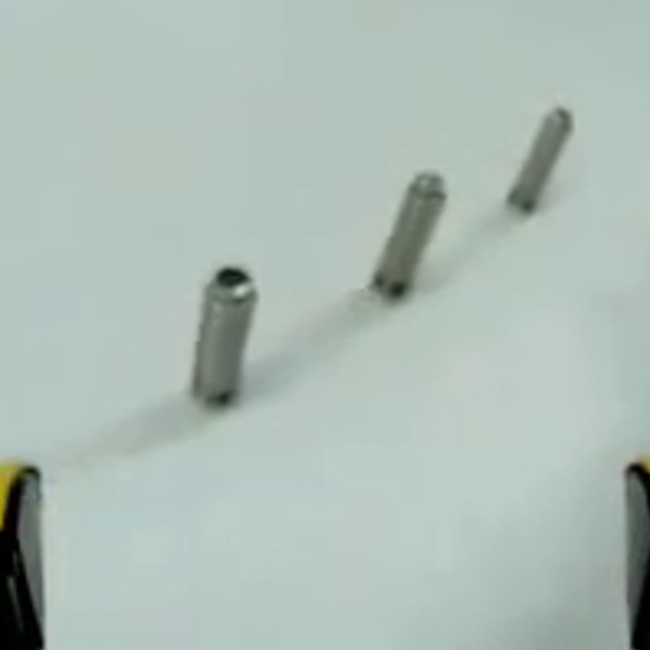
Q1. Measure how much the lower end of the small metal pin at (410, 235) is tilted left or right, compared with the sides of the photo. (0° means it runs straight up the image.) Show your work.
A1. Ends: lower (384, 295); upper (434, 174)
Result: Left by 22 deg.

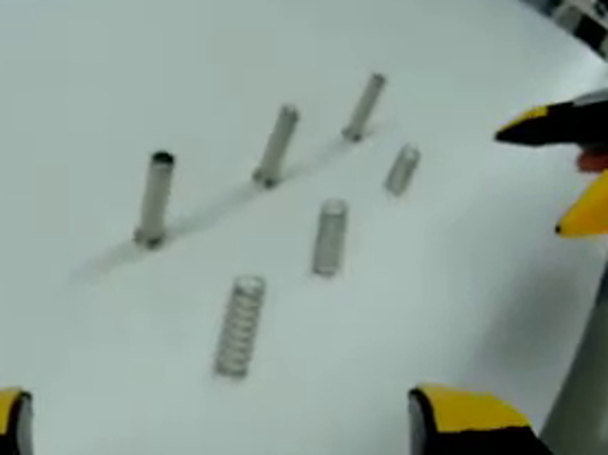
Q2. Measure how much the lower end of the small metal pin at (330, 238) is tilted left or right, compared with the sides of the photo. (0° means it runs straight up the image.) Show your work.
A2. Ends: lower (324, 276); upper (335, 199)
Result: Left by 8 deg.

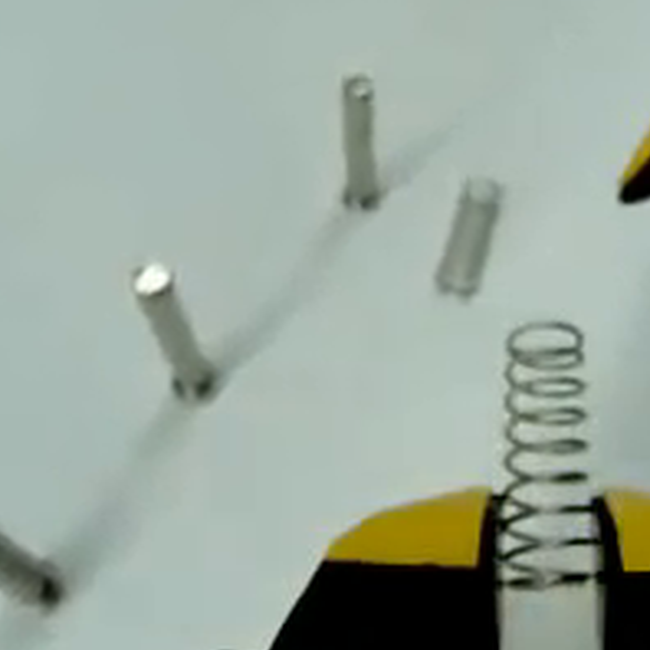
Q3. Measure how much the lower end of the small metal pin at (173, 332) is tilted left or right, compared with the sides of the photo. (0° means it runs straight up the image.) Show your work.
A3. Ends: lower (205, 397); upper (145, 266)
Result: Right by 25 deg.

